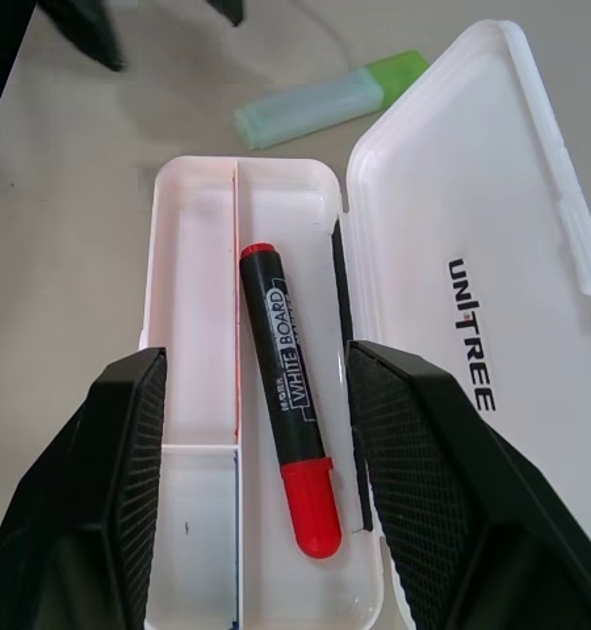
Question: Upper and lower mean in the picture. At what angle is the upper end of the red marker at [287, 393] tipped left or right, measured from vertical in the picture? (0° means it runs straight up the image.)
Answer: Left by 12 degrees.

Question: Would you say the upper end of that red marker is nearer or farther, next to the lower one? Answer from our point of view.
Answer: Farther.

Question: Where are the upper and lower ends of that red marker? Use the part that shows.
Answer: [255, 243] and [322, 558]

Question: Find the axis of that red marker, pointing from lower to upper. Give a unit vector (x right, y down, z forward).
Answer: (-0.21, -0.93, 0.30)

